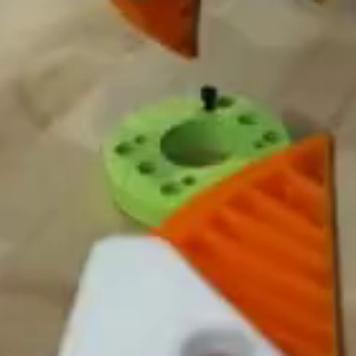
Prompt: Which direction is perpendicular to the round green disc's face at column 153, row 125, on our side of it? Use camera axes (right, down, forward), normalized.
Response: [-0.08, -0.75, -0.65]

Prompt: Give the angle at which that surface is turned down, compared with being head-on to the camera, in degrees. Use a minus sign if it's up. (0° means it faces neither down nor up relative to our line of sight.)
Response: -52

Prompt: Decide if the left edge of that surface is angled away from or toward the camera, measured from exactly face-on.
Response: away

